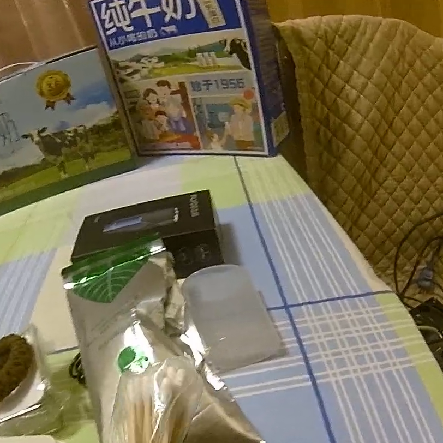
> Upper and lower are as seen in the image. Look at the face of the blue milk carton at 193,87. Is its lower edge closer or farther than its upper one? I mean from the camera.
farther
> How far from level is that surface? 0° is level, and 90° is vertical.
89 degrees
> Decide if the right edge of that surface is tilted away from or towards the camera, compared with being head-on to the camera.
towards
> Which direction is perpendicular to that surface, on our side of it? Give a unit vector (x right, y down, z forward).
x=-0.38, y=0.49, z=-0.78
